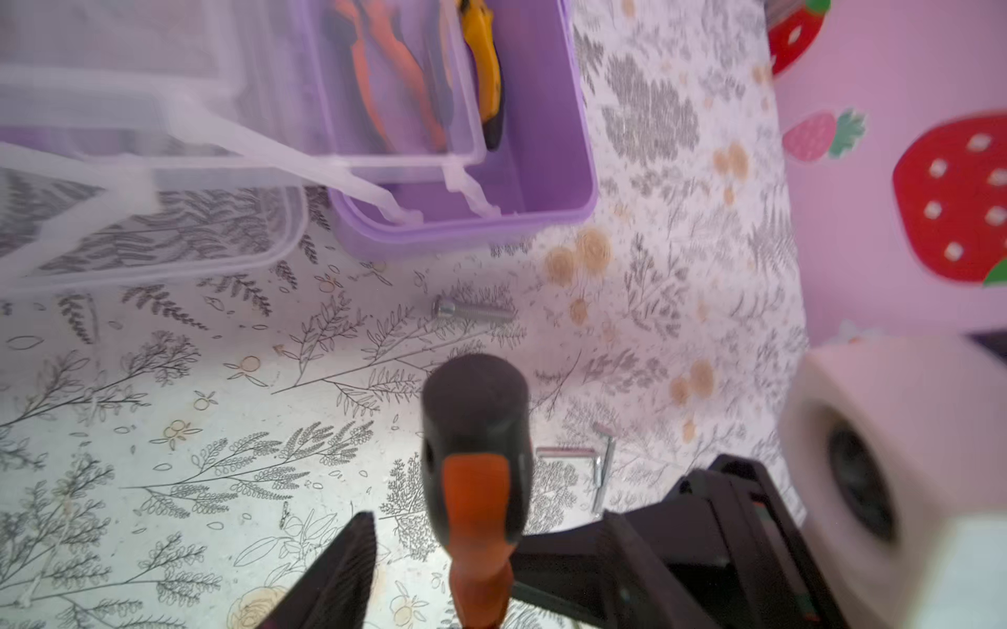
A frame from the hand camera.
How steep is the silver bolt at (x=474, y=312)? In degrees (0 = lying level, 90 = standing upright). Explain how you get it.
Ends: right (x=515, y=318); left (x=433, y=305)
Axis, left to right (right, down, forward): [0.84, 0.12, 0.53]
Up: [0.49, -0.11, -0.86]
Result: 3°.

